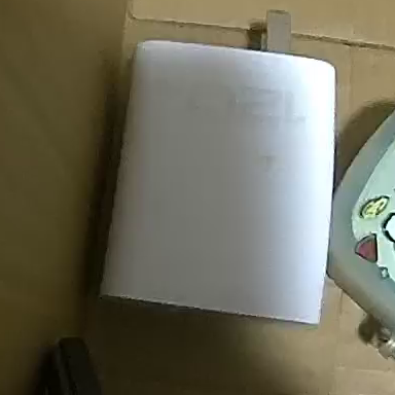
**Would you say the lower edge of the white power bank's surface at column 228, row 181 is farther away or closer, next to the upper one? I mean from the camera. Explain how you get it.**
Normal (right, down, forward): (0.04, -0.18, -0.98)
Result: Closer

